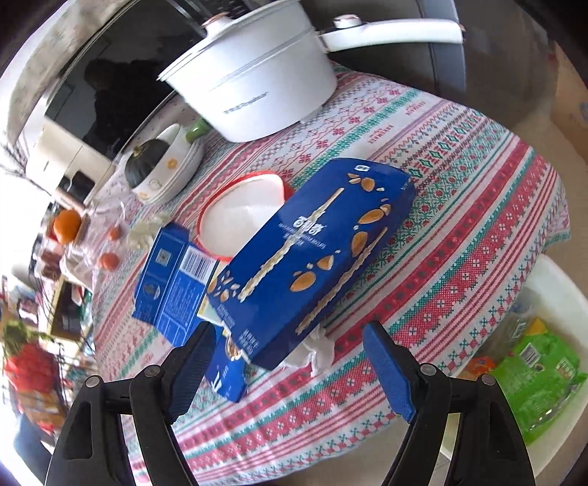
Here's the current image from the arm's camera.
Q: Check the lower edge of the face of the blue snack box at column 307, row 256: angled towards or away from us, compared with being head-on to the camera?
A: towards
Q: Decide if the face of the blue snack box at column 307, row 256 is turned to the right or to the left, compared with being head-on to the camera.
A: left
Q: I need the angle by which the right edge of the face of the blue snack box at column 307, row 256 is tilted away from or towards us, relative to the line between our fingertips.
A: 26° towards
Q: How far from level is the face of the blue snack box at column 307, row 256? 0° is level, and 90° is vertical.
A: 14°
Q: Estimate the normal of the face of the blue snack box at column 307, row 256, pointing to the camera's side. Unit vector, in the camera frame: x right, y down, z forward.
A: (-0.43, -0.61, -0.67)
